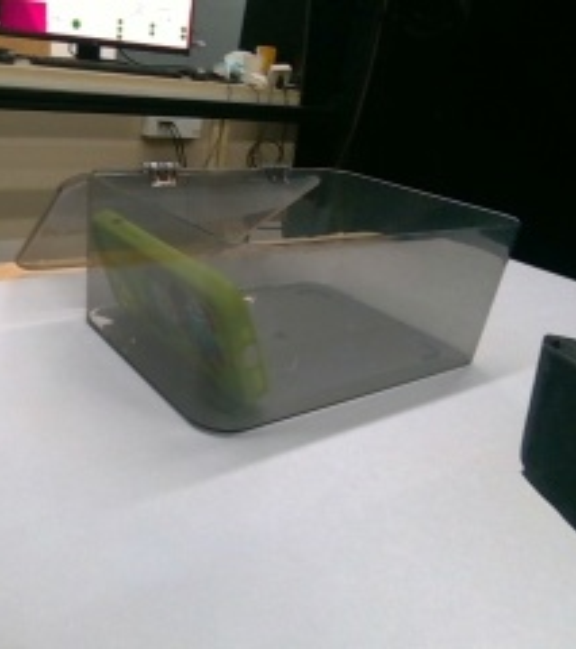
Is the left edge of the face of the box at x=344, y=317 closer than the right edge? Yes
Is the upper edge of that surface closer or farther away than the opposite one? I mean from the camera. Closer
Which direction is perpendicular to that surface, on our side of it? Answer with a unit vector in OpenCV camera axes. x=0.63, y=0.42, z=-0.66
